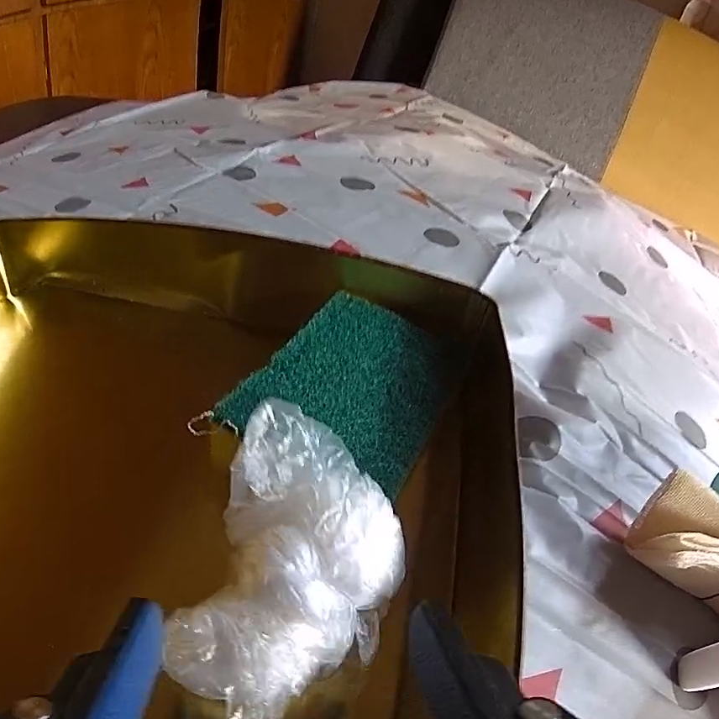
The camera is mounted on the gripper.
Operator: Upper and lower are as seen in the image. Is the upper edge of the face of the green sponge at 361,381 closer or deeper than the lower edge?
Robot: deeper
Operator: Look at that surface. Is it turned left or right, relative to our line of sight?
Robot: right
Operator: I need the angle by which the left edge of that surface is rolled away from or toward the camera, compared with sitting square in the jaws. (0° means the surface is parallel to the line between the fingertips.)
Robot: 6 degrees toward the camera
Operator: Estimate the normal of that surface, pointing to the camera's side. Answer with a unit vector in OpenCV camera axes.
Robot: [0.21, -0.73, -0.65]
